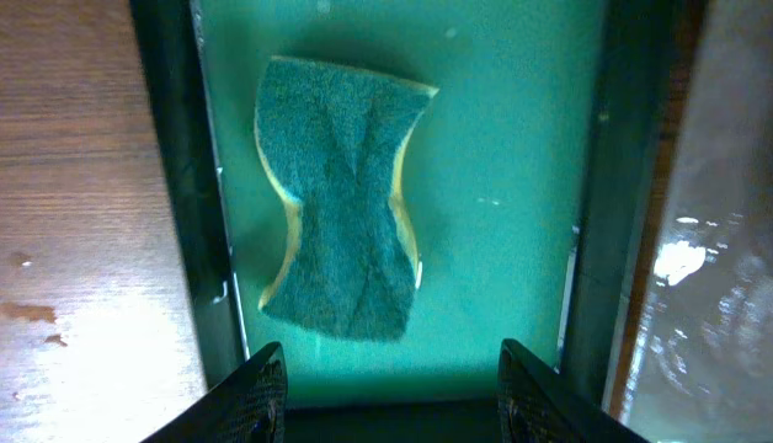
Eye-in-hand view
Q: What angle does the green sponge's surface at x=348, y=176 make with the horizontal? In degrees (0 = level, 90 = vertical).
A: 6 degrees
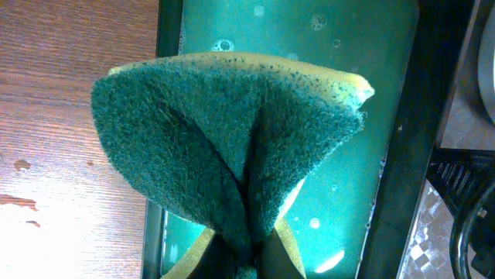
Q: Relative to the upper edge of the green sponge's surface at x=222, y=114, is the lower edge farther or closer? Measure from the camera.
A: farther
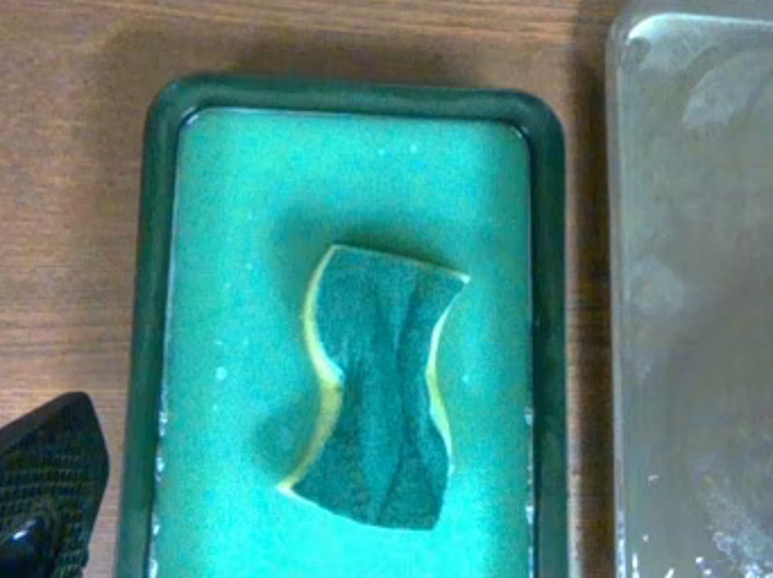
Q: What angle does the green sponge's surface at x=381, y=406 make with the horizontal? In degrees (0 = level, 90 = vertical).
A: 1 degree
